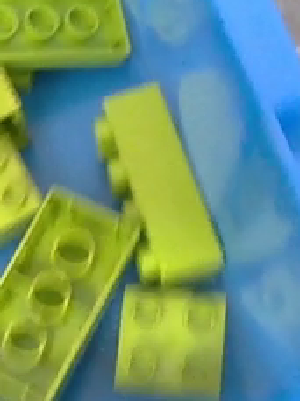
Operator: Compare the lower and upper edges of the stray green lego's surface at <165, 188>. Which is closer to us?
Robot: the lower edge
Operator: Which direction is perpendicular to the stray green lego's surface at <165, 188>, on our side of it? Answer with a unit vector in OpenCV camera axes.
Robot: (-0.01, -0.30, -0.95)
